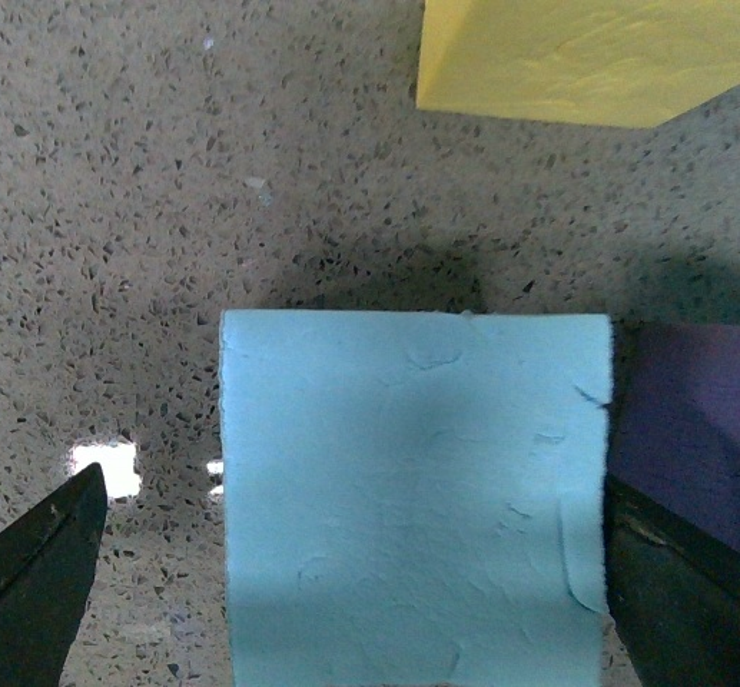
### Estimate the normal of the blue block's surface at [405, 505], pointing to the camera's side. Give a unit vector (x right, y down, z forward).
[0.13, 0.05, -0.99]

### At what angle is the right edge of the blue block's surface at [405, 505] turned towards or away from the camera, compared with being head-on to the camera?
11° away from the camera

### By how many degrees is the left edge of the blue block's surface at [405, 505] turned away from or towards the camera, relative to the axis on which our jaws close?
1° away from the camera

